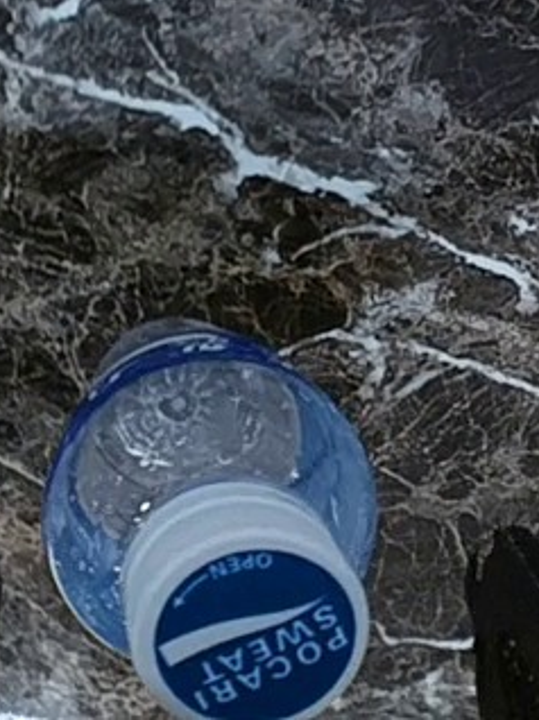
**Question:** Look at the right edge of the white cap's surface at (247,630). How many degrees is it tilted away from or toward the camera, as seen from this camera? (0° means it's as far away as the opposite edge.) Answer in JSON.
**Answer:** {"direction": "away", "degrees": 9}

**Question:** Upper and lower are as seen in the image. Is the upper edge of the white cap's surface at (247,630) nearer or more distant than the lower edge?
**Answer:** Nearer

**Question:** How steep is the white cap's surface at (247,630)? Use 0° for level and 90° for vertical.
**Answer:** 1 deg

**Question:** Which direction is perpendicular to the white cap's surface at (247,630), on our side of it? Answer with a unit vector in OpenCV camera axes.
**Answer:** (0.17, 0.08, -0.98)

